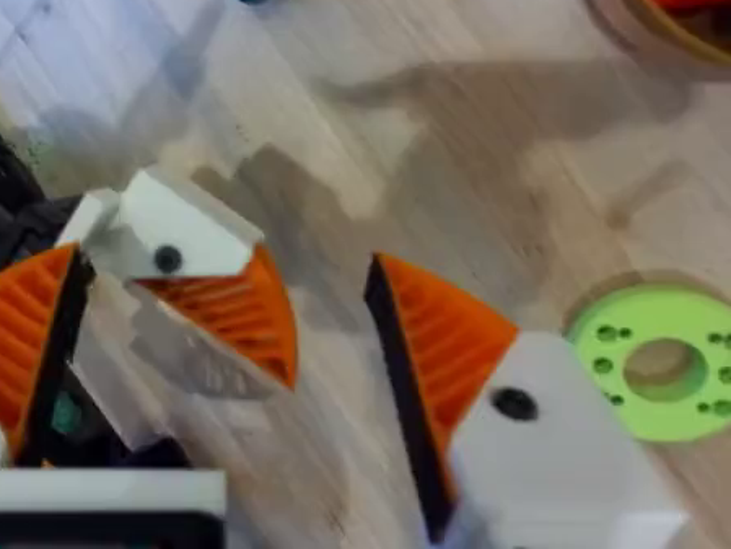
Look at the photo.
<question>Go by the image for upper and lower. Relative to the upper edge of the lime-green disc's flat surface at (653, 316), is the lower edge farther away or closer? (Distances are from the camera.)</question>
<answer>farther away</answer>
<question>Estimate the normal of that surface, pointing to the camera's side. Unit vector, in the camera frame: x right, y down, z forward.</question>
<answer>[-0.06, 0.26, -0.96]</answer>
